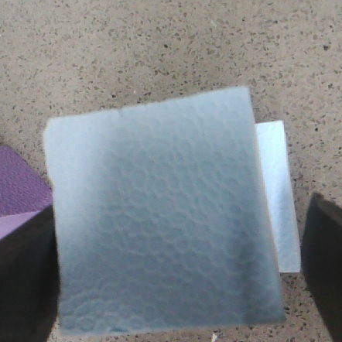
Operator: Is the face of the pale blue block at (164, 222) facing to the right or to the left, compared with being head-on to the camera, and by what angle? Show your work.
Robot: Normal (right, down, forward): x=-0.25, y=-0.04, z=-0.97
Result: 16 deg to the left.
